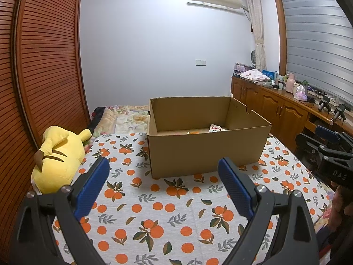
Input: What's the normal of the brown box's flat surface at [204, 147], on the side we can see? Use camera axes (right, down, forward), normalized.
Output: (0.16, 0.54, -0.82)
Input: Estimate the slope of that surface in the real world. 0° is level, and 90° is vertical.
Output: 87 degrees.
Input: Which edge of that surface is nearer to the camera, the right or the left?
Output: The left edge.
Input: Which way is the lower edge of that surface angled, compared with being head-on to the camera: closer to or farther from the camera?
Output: Farther from the camera.
